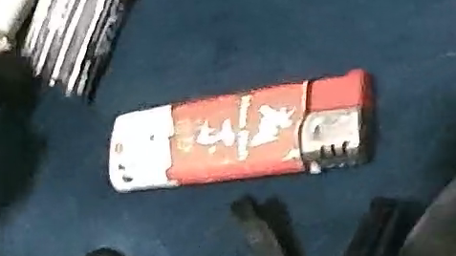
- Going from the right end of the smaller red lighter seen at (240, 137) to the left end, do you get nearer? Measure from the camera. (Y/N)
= N
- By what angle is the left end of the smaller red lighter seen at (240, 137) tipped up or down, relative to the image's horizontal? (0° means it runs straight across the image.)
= 9° down.
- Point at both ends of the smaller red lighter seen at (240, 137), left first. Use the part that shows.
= (106, 158) and (375, 115)
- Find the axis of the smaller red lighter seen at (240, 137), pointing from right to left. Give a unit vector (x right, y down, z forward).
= [-0.83, 0.14, 0.54]
